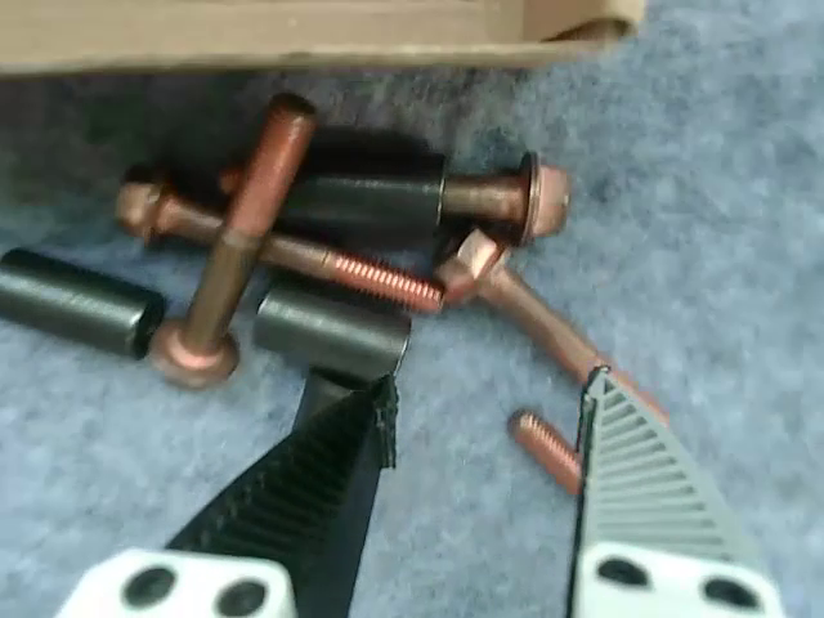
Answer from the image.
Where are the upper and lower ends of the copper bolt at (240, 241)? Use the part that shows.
(301, 99) and (178, 383)

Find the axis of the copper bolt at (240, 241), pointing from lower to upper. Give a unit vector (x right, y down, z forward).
x=0.48, y=-0.74, z=-0.48

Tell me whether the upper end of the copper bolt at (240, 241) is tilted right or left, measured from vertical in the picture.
Right

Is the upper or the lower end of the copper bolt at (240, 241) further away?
The lower end

